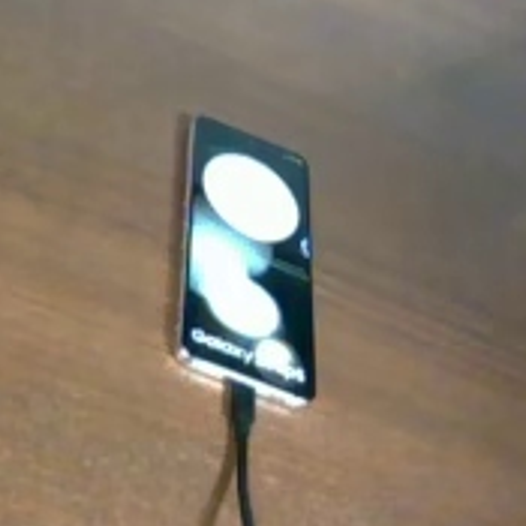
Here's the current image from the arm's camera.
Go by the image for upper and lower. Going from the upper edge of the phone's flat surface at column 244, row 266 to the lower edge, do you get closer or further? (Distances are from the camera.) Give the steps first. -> Normal (right, down, forward): (0.56, -0.54, -0.63)
Result: Closer
